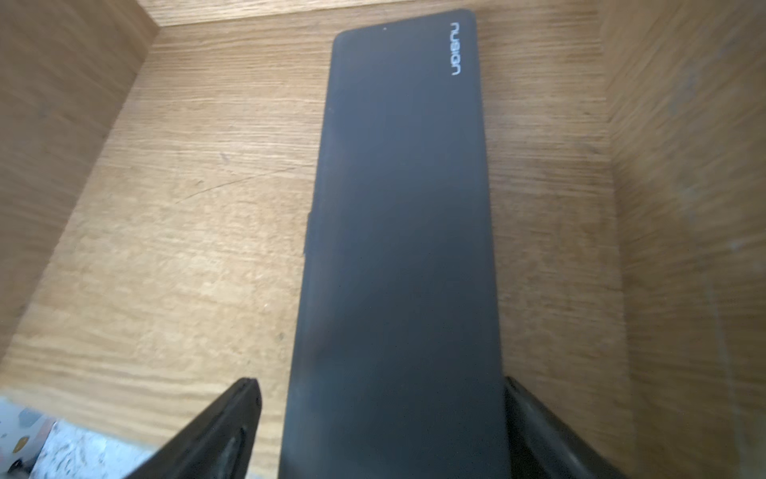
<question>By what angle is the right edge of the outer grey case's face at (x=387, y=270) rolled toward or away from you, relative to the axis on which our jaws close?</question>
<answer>Toward me by 11°.</answer>
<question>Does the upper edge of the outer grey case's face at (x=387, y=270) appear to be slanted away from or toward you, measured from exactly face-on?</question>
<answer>Away from me.</answer>
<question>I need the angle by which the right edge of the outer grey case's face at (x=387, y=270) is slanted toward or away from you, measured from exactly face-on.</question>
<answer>Toward me by 9°.</answer>
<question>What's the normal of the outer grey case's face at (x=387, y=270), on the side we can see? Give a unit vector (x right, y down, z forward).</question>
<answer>[-0.18, -0.32, -0.93]</answer>
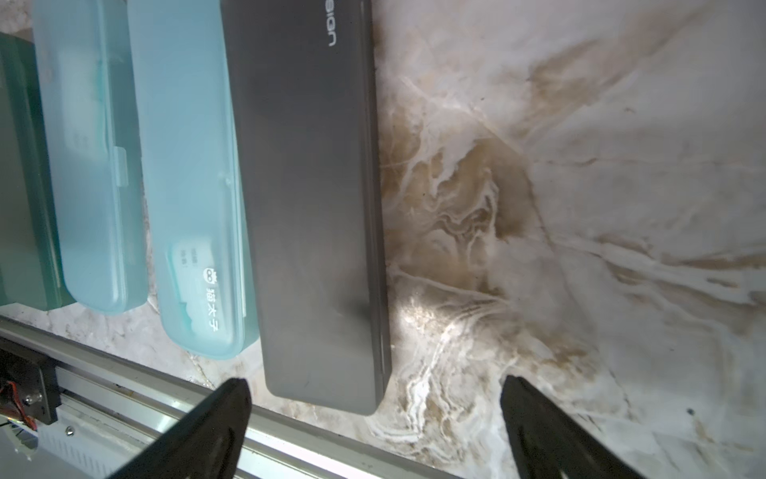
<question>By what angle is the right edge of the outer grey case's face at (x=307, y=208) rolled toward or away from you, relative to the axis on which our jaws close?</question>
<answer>Toward me by 18°.</answer>
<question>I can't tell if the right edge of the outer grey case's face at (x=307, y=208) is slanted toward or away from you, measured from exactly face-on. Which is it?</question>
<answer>Toward me.</answer>
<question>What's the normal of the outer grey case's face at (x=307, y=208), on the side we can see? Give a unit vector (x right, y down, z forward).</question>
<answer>[-0.30, 0.16, -0.94]</answer>
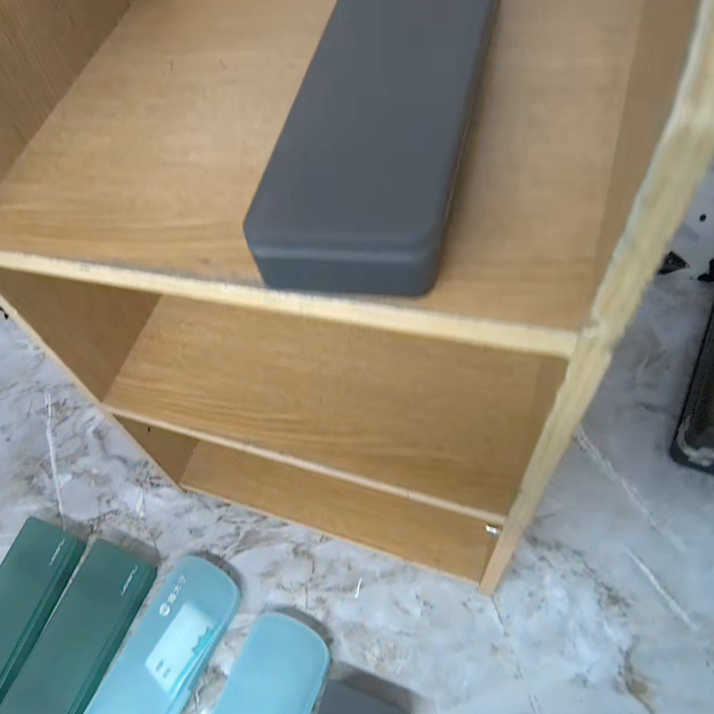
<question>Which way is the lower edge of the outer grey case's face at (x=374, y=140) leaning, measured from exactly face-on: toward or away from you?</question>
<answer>Toward me.</answer>
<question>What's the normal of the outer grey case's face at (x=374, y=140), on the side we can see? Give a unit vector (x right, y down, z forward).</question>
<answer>[-0.11, -0.59, -0.80]</answer>
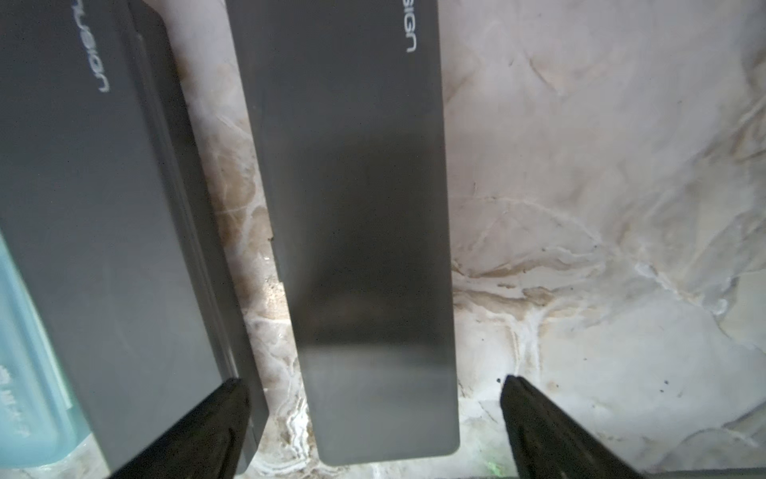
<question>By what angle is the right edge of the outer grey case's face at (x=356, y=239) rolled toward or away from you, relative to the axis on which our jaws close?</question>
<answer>Away from me by 1°.</answer>
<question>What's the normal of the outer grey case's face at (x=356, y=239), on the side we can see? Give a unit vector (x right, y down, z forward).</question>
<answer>[0.02, 0.25, -0.97]</answer>
